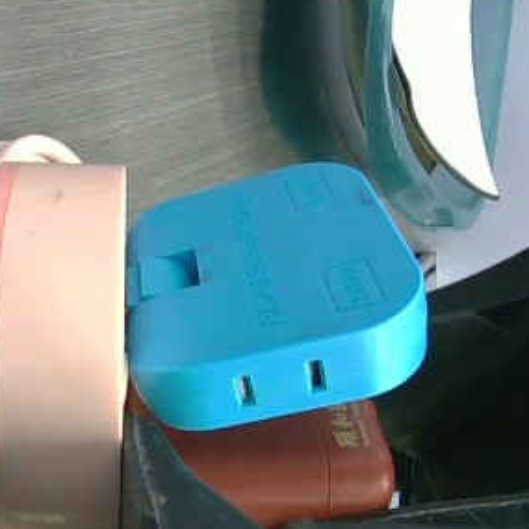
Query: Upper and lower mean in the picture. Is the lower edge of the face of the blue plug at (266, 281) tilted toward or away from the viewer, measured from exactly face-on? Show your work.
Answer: Normal (right, down, forward): x=-0.14, y=-0.79, z=-0.59
Result: toward the viewer
